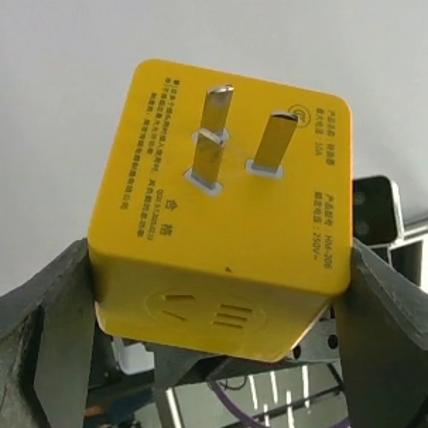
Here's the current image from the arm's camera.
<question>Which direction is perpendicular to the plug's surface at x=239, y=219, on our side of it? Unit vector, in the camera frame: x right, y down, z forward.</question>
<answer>(0.15, -0.48, -0.86)</answer>
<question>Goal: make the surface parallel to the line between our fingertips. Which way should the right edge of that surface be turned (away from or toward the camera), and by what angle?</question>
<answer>Turn it toward the camera by 10 deg.</answer>
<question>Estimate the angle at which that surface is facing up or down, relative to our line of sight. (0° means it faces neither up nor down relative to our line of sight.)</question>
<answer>Up by 29 deg.</answer>
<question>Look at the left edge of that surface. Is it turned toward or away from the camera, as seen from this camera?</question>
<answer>Toward.</answer>
